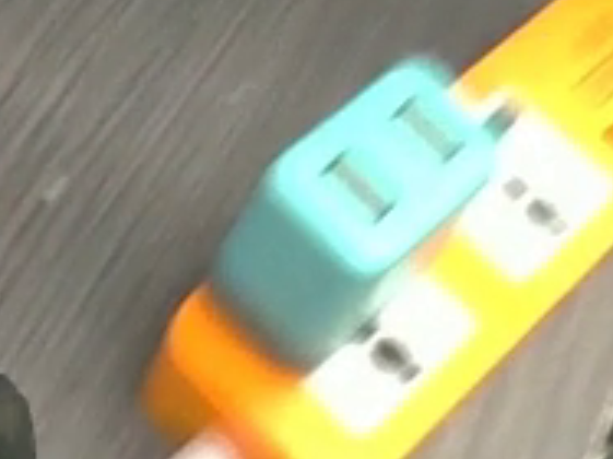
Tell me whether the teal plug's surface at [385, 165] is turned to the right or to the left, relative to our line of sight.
right
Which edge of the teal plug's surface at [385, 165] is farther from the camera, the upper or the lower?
the upper edge
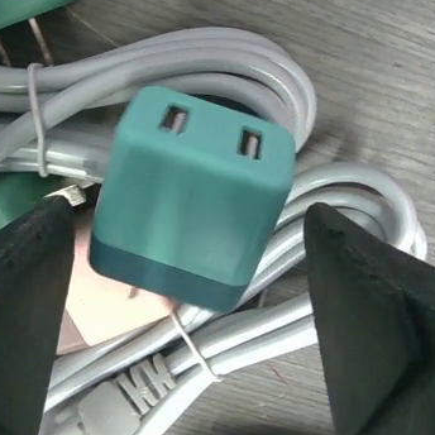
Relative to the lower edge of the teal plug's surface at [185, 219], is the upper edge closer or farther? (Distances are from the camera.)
closer
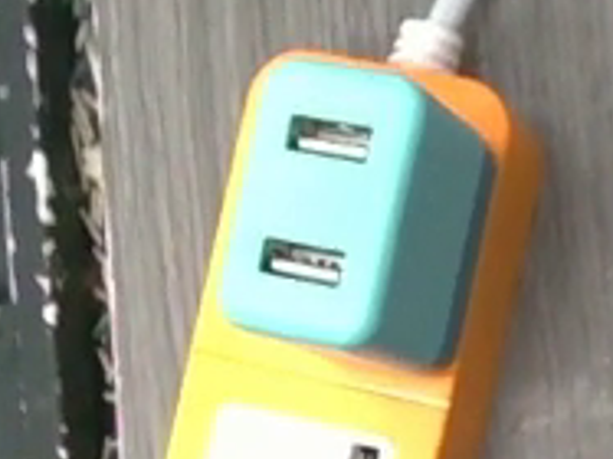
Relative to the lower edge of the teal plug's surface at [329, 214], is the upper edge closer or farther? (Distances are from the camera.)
farther
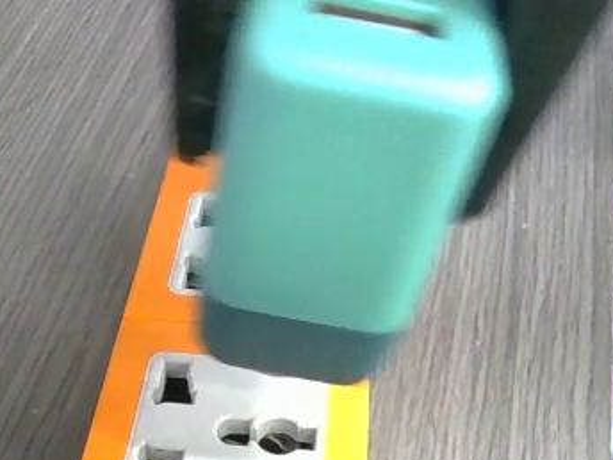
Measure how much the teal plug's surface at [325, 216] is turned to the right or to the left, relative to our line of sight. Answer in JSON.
{"direction": "left", "degrees": 2}
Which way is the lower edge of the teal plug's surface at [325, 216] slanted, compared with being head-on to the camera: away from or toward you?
away
